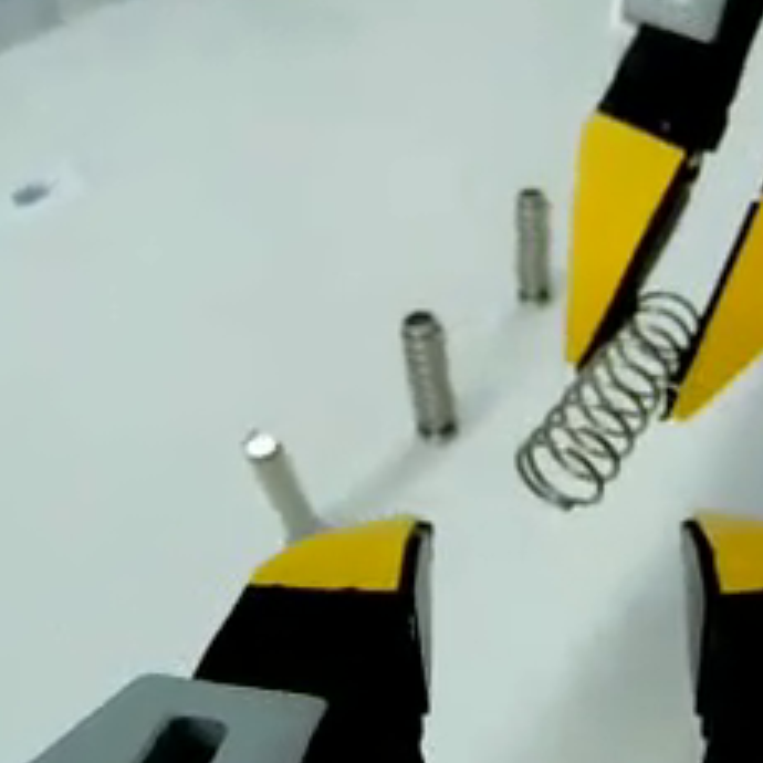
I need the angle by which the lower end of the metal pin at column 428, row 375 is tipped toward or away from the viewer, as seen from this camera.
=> 47 degrees away
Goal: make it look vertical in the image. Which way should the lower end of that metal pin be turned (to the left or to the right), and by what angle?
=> Turn it 9 degrees left
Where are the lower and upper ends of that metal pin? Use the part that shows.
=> column 439, row 437 and column 419, row 312
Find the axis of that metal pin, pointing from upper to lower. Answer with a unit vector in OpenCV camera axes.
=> x=0.15, y=0.68, z=0.72
